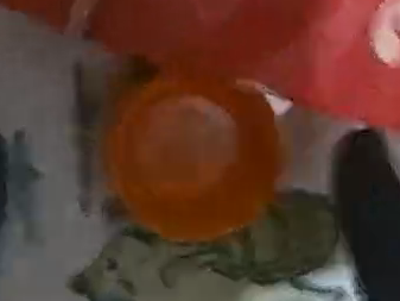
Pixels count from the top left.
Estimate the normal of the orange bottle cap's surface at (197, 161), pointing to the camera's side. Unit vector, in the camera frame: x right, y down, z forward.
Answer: (0.10, 0.23, -0.97)
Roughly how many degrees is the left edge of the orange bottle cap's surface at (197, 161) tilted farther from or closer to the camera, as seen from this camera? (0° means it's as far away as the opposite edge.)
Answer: 6 degrees closer
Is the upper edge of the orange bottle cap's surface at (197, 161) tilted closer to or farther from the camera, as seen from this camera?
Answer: closer
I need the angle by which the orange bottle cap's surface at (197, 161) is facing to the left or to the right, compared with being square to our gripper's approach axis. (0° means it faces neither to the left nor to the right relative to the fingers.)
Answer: 3 degrees right
